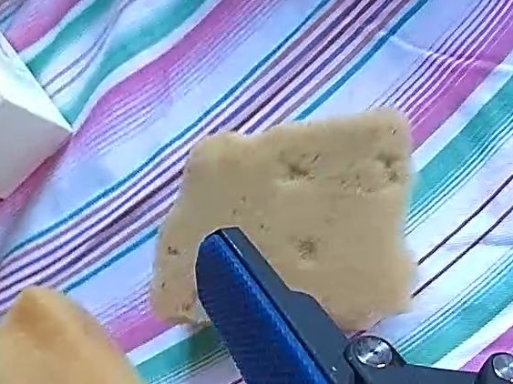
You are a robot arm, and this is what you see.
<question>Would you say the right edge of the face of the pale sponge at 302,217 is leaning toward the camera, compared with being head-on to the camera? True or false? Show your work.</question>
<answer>Normal (right, down, forward): [-0.32, -0.24, -0.92]
Result: True</answer>
